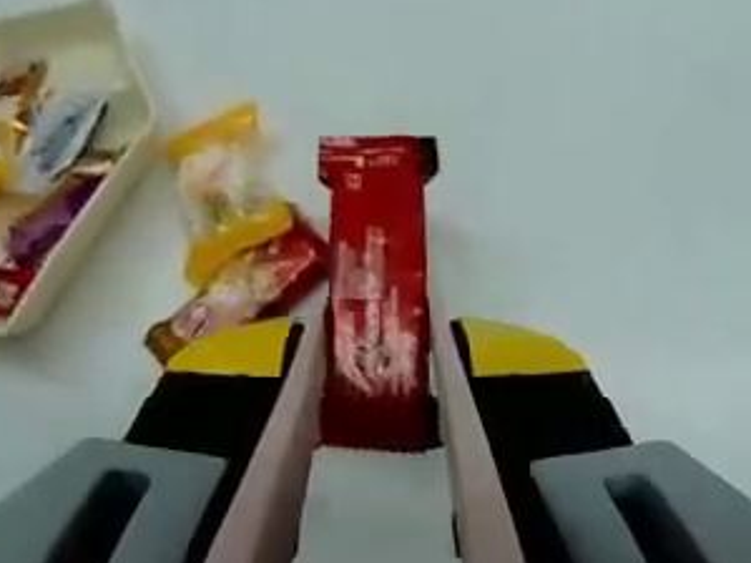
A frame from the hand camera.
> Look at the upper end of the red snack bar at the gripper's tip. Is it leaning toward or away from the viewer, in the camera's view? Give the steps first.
Ends: upper (378, 137); lower (378, 452)
Axis, lower to upper (right, down, forward): x=0.00, y=-0.96, z=0.27
Result: away from the viewer
